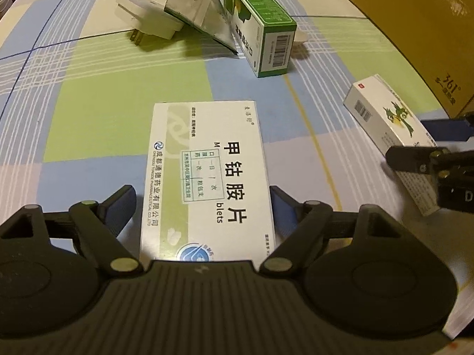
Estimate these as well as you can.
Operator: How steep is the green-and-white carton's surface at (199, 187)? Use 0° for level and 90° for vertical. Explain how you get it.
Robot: Normal (right, down, forward): [0.11, -0.45, -0.89]
Up: [0.07, -0.39, -0.92]
Result: 5 degrees
